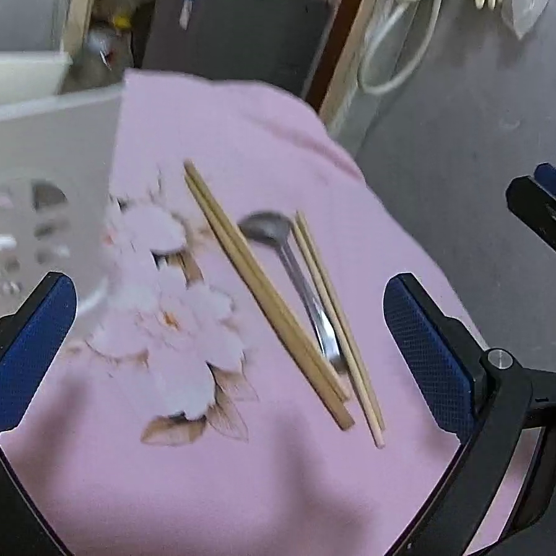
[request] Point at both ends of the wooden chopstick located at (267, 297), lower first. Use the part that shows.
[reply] (352, 426) and (183, 164)
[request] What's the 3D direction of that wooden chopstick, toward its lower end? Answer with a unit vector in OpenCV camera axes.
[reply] (0.50, 0.74, -0.44)
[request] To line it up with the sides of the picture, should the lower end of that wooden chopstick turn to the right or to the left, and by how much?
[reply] turn it 33 degrees to the left
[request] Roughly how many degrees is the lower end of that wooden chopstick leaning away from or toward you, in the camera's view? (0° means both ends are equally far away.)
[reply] 30 degrees toward me
